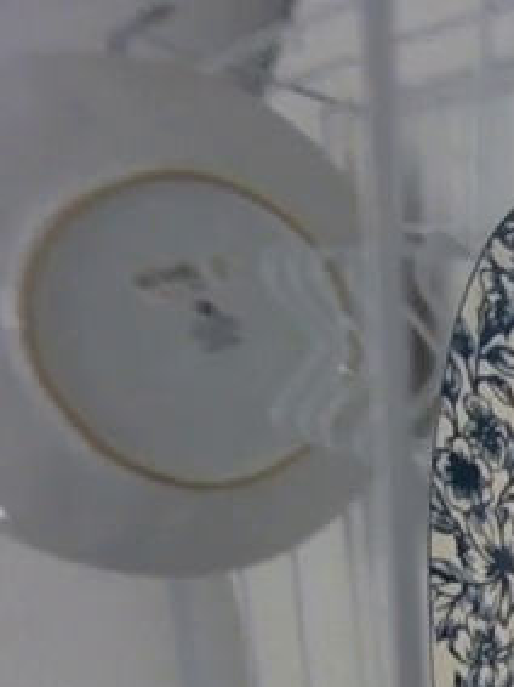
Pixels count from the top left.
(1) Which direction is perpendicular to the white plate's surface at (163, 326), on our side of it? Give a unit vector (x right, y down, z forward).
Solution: (0.36, 0.02, -0.93)
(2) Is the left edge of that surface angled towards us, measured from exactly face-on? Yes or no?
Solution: yes
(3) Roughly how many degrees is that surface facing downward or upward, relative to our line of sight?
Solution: downward by 1 degree
